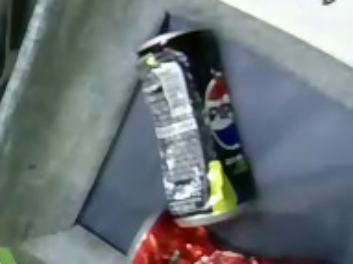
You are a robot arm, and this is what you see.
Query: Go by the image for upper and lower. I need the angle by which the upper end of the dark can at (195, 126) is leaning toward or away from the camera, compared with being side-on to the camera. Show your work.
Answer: Ends: upper (168, 32); lower (216, 221)
Axis, lower to upper (right, down, forward): [-0.26, -0.96, 0.05]
Result: 3 degrees away
